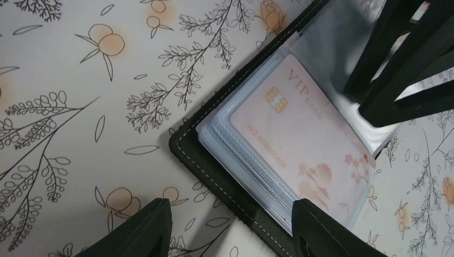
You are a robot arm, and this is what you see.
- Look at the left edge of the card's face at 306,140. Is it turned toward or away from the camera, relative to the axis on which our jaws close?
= toward
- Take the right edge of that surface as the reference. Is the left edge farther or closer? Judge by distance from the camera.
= closer
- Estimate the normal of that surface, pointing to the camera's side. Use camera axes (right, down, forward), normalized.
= x=0.41, y=-0.14, z=-0.90
